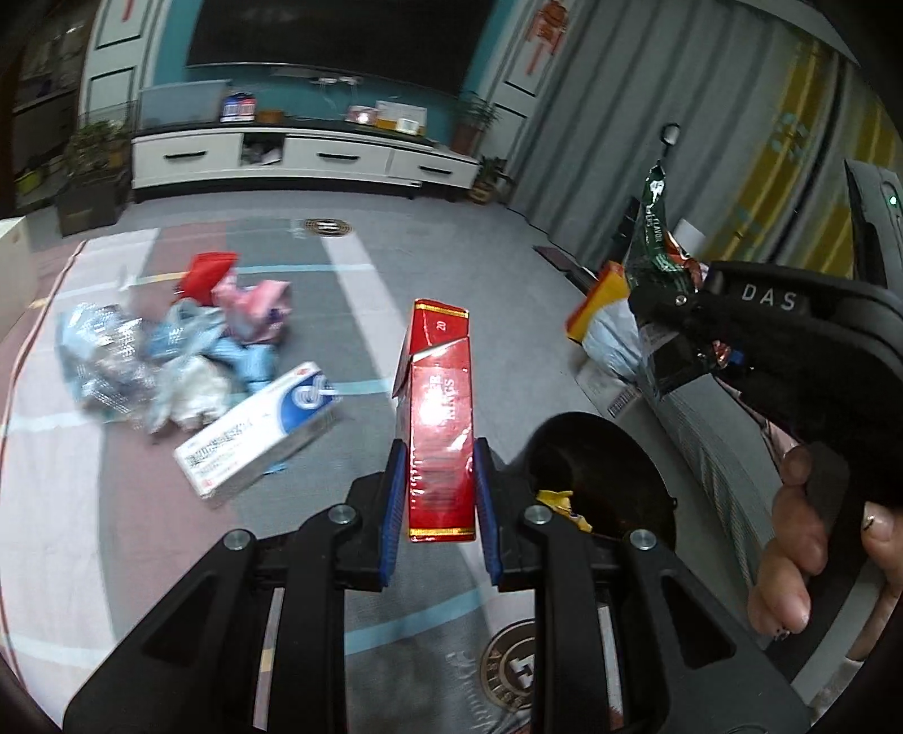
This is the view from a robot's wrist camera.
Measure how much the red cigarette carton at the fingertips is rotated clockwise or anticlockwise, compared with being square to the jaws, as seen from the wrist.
2° anticlockwise.
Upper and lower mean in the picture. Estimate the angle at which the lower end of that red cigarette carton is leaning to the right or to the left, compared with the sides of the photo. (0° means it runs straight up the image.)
2° to the right.
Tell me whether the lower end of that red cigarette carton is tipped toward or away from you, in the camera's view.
Toward me.
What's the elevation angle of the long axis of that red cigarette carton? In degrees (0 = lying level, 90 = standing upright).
21°.
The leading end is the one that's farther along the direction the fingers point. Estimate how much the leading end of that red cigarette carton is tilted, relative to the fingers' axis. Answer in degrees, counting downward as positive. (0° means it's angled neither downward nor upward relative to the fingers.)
-51
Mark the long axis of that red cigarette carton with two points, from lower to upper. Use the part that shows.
column 441, row 543 and column 434, row 299
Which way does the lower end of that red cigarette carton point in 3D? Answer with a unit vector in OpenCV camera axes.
(0.04, 0.92, -0.39)
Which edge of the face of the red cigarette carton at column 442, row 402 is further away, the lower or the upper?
The upper edge.
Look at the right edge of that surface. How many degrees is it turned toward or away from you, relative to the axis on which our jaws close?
12° away from me.
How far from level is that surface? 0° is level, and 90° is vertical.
21°.
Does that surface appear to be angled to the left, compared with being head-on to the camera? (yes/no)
No.
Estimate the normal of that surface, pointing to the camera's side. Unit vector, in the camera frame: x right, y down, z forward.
(0.26, -0.40, -0.88)
